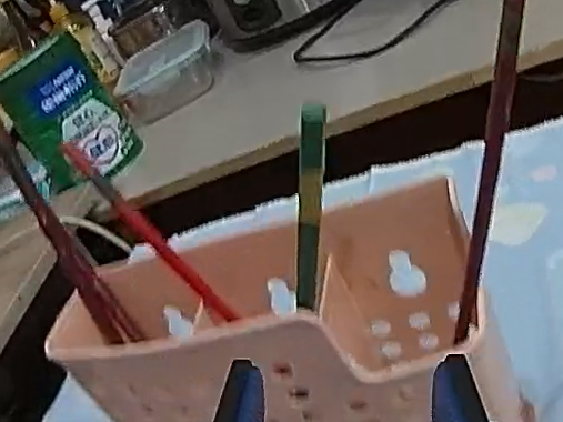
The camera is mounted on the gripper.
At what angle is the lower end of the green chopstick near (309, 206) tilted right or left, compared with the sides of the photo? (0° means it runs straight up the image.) 2 degrees left.
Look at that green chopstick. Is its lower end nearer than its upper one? Nope.
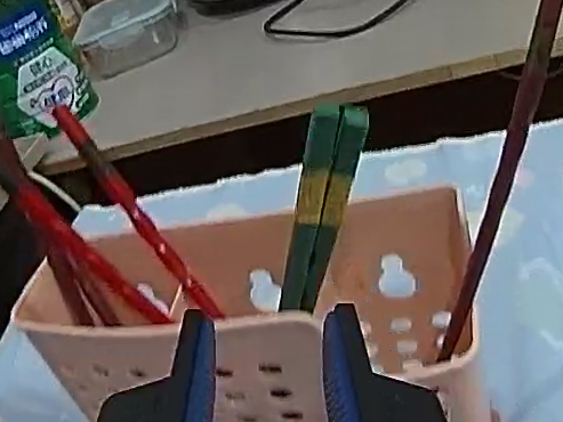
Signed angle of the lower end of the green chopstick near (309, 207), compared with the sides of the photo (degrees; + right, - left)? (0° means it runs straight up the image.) -10
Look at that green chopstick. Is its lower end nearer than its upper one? Nope.
